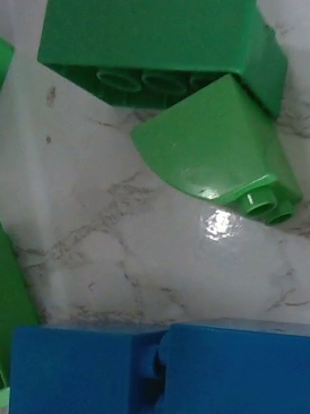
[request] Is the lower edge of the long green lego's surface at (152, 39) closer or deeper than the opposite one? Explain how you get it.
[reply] Normal (right, down, forward): x=-0.55, y=-0.18, z=-0.81
Result: Closer.
